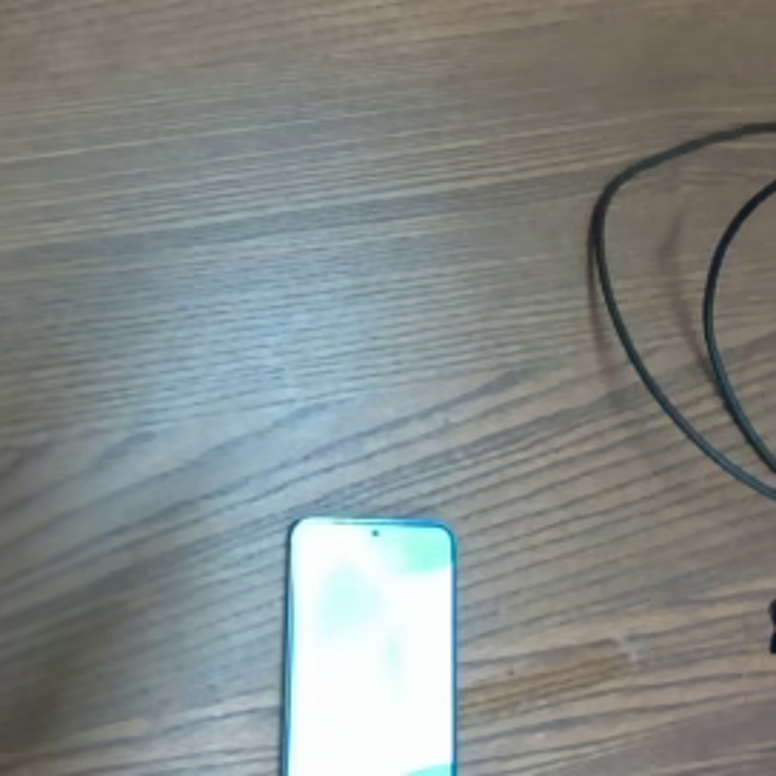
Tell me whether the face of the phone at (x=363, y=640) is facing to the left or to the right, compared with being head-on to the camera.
to the right
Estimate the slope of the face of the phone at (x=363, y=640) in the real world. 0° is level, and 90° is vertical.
2°
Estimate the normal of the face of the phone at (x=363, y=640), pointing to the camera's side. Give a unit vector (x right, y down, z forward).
[0.24, -0.10, -0.97]
